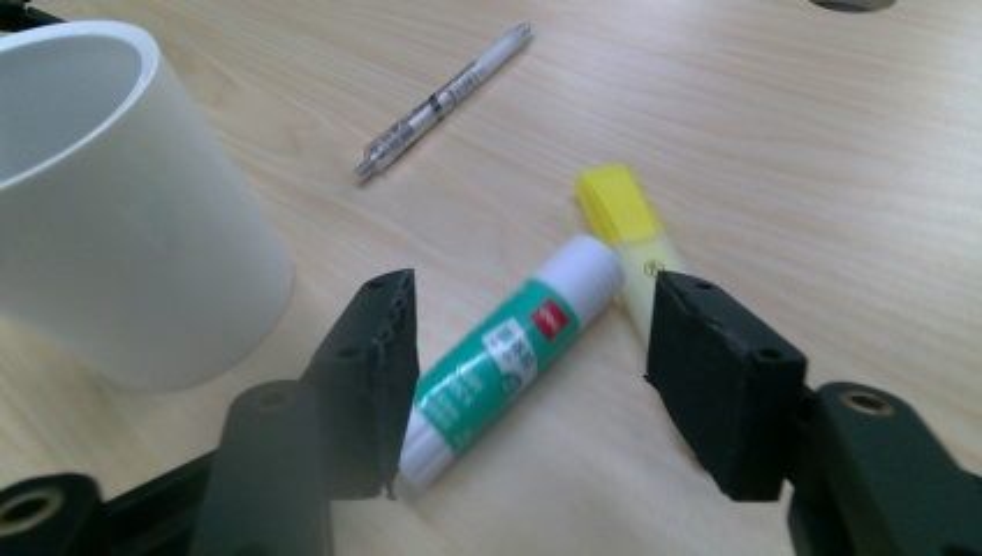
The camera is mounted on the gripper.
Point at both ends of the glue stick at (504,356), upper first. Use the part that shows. (608,248) and (396,470)
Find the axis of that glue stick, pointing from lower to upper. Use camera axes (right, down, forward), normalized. [0.68, -0.65, 0.35]
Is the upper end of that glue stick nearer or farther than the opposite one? farther
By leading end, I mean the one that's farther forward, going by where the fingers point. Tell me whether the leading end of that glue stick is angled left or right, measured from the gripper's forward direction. right
